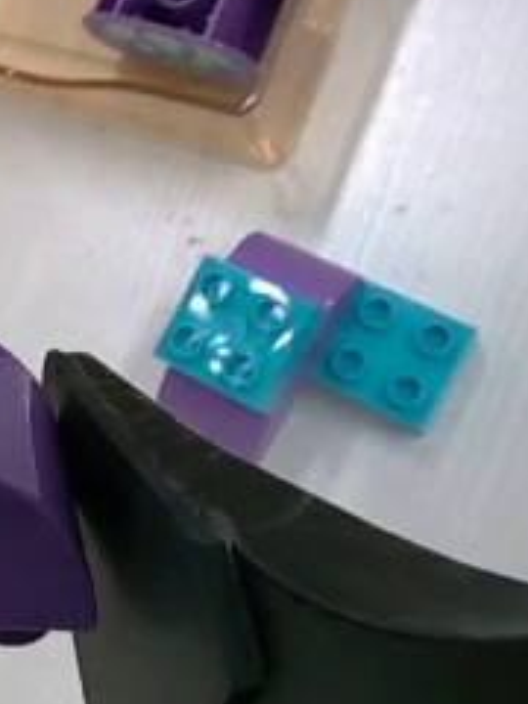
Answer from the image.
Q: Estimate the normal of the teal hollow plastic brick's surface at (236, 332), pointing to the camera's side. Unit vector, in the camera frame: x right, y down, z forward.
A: (-0.11, -0.14, -0.98)
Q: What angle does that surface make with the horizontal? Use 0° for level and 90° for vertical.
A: 3°
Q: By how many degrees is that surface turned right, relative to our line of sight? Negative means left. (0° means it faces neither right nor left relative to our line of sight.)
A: -8
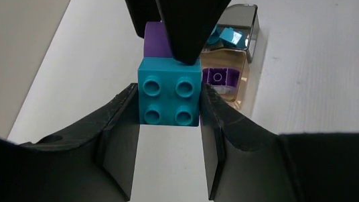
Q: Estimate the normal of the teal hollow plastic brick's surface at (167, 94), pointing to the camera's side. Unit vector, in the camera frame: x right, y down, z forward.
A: (-0.04, 0.39, -0.92)
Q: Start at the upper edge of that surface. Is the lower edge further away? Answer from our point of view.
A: yep
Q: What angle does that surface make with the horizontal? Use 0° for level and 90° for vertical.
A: 43°
